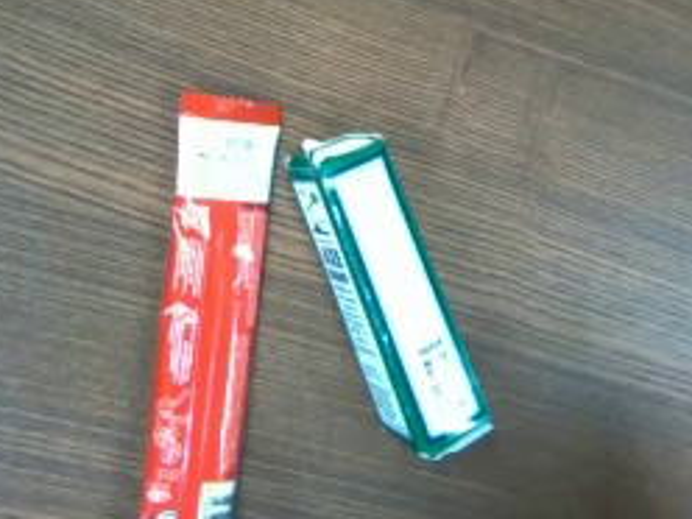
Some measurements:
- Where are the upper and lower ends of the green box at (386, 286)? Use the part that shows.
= (329, 132) and (448, 455)
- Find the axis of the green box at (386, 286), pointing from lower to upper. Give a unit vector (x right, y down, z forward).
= x=-0.35, y=-0.92, z=-0.20
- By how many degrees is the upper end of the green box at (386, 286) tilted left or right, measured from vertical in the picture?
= 20 degrees left.
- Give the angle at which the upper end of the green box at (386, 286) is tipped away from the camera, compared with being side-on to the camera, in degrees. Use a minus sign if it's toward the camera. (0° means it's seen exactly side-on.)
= -15
